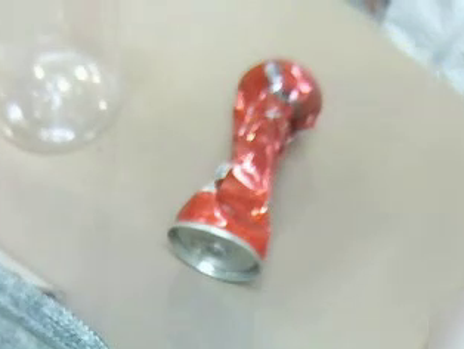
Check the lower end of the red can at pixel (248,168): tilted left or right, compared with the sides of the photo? left
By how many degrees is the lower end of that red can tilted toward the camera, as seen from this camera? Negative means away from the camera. 33
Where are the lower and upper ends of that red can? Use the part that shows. (209,275) and (289,62)
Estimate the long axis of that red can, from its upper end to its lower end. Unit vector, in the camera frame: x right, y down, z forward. (-0.31, 0.81, -0.50)
